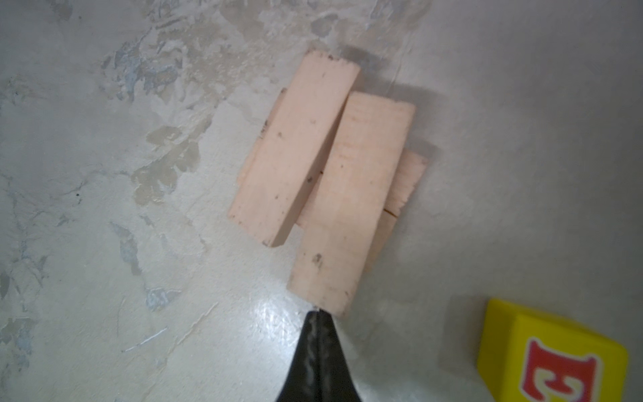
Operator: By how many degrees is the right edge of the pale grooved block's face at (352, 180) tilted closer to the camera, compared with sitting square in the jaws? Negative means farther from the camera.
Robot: 16
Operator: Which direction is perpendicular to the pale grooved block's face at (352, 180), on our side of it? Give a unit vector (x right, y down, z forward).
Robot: (-0.26, -0.06, -0.96)
